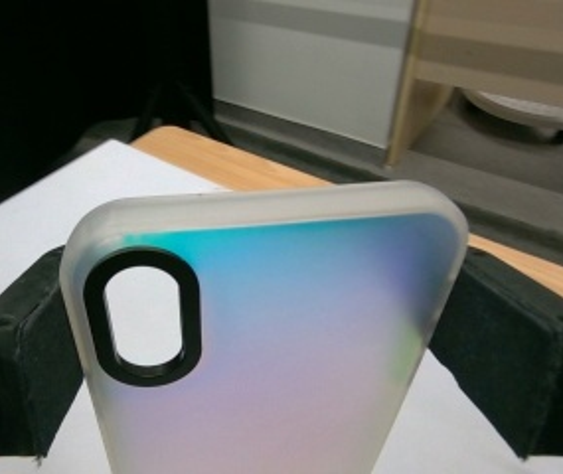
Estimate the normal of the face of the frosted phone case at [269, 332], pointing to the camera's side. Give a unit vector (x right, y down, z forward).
x=0.23, y=0.51, z=-0.83

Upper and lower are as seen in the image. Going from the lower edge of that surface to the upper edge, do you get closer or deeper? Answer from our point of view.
Closer

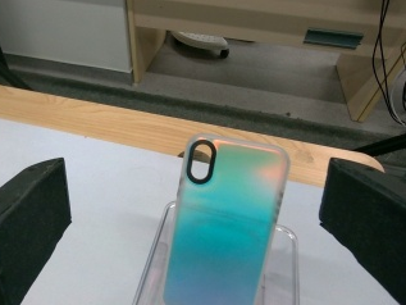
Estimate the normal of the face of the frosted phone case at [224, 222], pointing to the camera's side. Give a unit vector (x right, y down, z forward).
x=-0.04, y=0.14, z=-0.99

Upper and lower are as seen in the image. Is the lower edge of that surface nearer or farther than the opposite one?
Farther

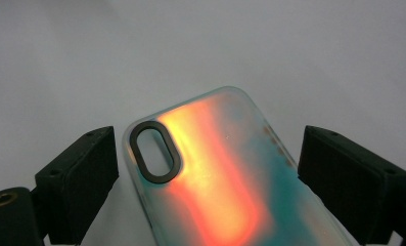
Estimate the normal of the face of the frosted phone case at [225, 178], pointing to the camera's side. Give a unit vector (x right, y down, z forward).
x=0.12, y=-0.43, z=-0.90

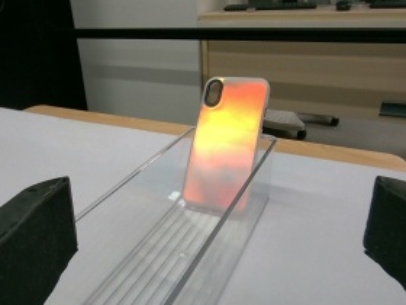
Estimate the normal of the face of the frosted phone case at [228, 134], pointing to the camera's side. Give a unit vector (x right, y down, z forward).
x=-0.33, y=-0.18, z=-0.92

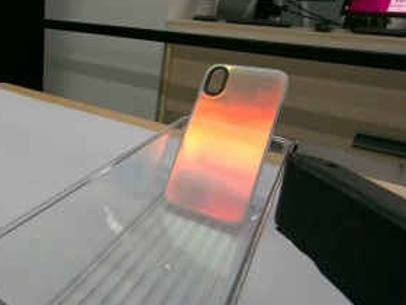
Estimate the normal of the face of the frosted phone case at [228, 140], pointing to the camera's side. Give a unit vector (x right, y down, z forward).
x=-0.12, y=-0.24, z=-0.96

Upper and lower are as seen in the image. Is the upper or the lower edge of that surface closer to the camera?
Lower

